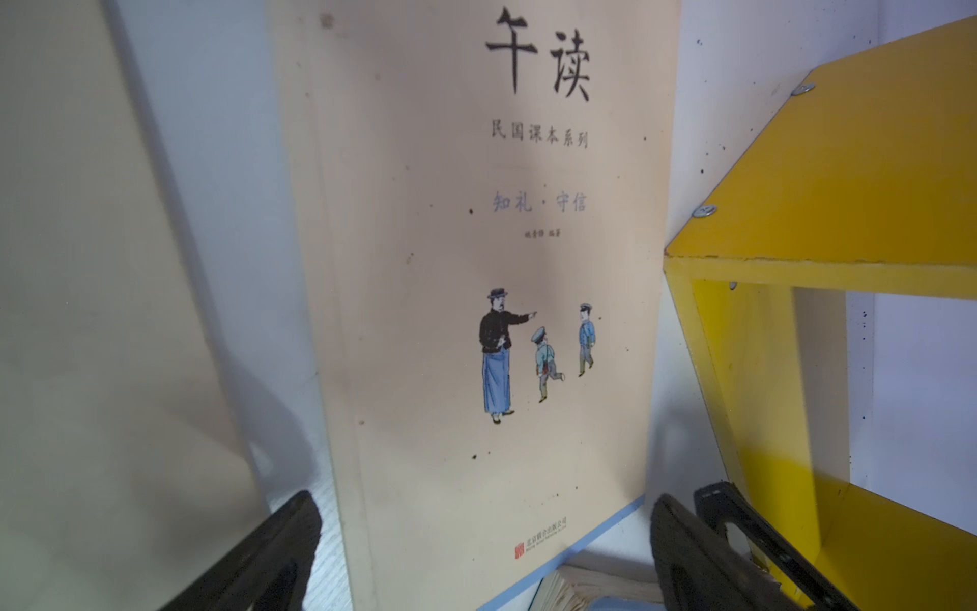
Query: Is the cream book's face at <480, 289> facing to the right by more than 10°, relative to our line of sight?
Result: yep
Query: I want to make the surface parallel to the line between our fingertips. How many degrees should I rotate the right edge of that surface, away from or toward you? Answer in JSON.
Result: {"turn": "toward", "degrees": 31}
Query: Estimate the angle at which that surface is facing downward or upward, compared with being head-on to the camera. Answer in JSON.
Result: {"direction": "down", "degrees": 7}
